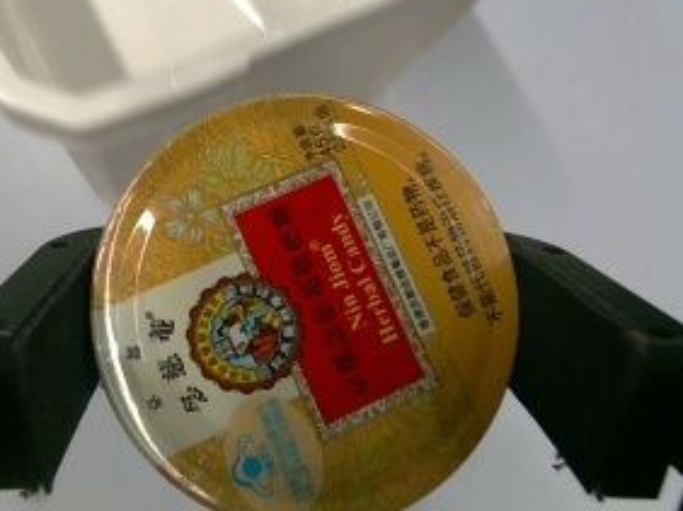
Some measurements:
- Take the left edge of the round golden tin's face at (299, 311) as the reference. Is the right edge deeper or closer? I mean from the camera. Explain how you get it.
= Normal (right, down, forward): (0.25, -0.07, -0.97)
Result: deeper
